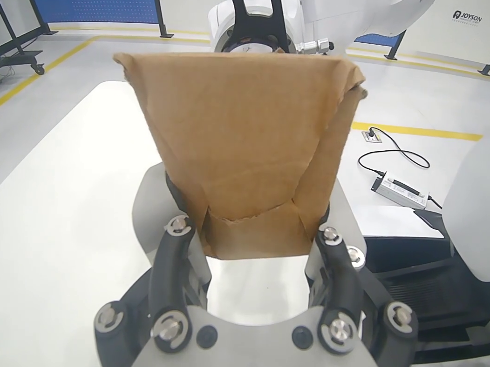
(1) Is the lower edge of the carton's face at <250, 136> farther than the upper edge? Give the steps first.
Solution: Normal (right, down, forward): x=-0.02, y=0.58, z=-0.82
Result: yep
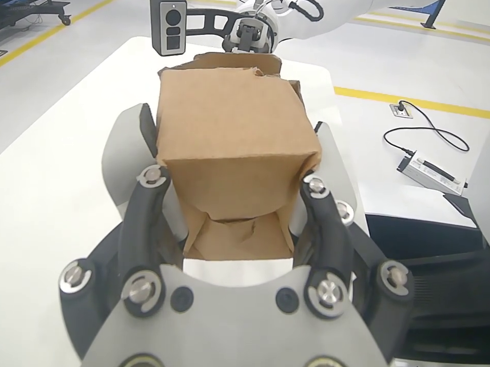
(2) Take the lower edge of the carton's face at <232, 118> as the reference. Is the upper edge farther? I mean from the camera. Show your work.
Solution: Normal (right, down, forward): x=0.07, y=-0.49, z=-0.87
Result: yep
